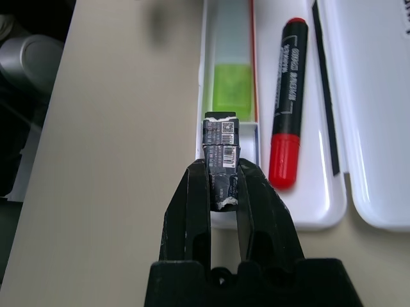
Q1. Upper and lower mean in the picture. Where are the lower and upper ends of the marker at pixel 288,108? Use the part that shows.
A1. 280,189 and 296,18

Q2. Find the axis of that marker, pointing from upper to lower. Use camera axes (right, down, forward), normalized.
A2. (-0.17, 0.95, -0.25)

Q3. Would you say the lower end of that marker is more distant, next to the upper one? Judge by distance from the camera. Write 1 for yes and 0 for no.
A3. 0

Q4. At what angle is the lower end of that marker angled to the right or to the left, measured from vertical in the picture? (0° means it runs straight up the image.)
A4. 5 degrees left.

